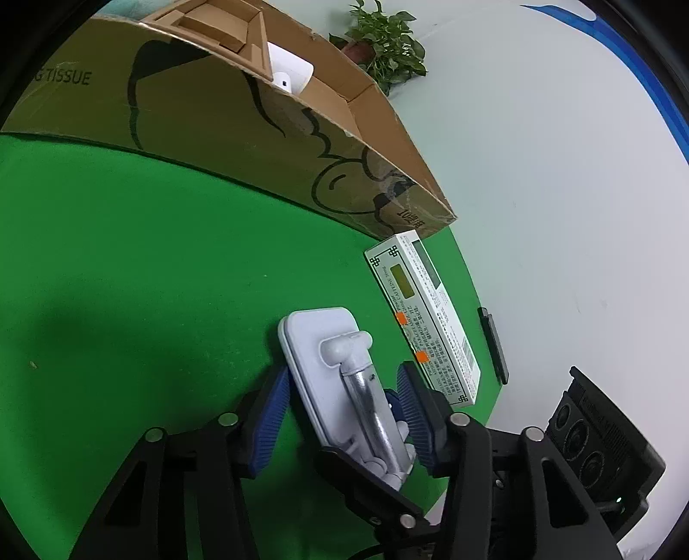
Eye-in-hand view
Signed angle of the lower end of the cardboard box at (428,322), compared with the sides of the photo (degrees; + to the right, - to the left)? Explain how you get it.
Ends: lower (467,407); upper (384,240)
Result: 26
